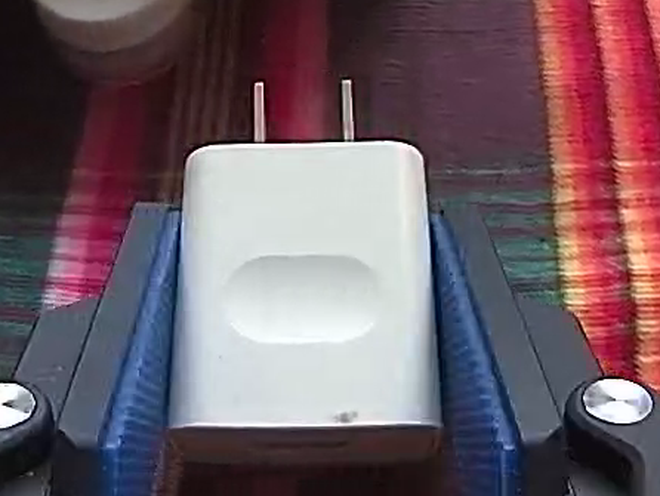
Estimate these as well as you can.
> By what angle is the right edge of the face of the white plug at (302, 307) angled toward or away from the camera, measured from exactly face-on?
3 degrees toward
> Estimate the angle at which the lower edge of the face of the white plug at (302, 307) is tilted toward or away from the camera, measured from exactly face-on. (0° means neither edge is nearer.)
19 degrees toward
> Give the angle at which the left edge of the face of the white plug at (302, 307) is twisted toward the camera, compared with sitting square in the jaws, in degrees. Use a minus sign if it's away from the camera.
-4
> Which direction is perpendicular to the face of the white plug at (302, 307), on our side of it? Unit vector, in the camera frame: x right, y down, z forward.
x=-0.03, y=-0.38, z=-0.92
